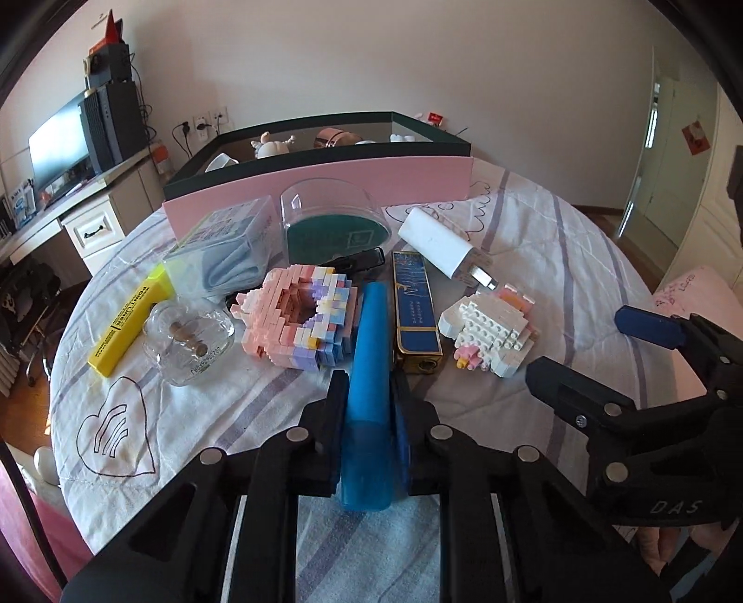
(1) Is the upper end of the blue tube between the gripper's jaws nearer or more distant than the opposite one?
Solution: more distant
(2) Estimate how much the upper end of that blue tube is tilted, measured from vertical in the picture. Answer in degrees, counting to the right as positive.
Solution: 3
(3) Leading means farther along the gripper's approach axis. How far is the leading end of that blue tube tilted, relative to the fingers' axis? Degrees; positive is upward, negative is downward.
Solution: 31
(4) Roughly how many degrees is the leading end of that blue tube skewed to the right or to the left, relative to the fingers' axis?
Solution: 4° to the right
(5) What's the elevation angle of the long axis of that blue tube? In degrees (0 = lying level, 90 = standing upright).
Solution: 2°
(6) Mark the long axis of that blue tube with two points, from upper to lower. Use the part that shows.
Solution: <375, 282> and <363, 511>
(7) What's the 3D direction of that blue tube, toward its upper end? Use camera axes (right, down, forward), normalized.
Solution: x=0.04, y=-0.71, z=0.70
